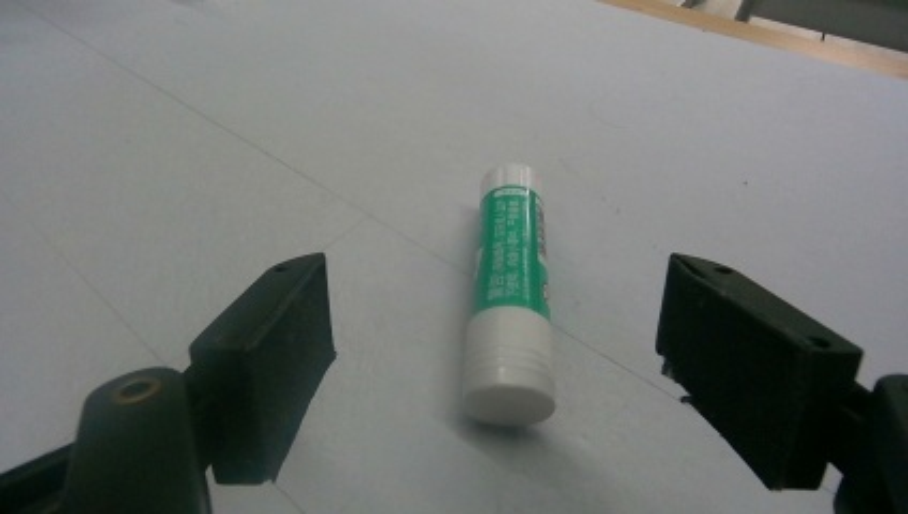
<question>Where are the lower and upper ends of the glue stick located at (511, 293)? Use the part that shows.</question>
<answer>(506, 425) and (515, 165)</answer>
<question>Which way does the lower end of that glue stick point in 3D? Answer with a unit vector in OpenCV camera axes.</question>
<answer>[-0.11, 0.76, -0.64]</answer>
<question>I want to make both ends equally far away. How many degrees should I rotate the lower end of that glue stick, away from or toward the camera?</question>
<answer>turn it away from the camera by 39 degrees</answer>
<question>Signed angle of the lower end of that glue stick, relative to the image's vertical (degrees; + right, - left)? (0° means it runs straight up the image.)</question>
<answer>-2</answer>
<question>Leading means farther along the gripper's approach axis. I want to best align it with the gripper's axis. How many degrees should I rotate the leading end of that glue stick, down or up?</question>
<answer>turn it down by 33 degrees</answer>
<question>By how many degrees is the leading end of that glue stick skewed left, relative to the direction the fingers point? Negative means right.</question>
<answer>-7</answer>
